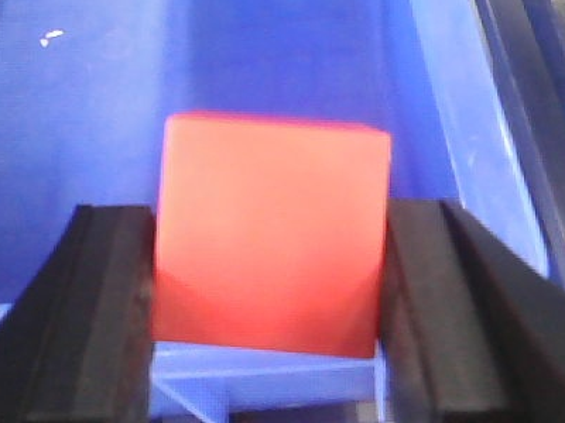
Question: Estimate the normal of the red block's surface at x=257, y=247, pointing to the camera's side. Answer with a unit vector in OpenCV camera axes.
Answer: [-0.05, 0.25, -0.97]

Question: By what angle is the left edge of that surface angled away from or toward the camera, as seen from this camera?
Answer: away by 5°

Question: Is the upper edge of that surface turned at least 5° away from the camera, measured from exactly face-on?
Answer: no

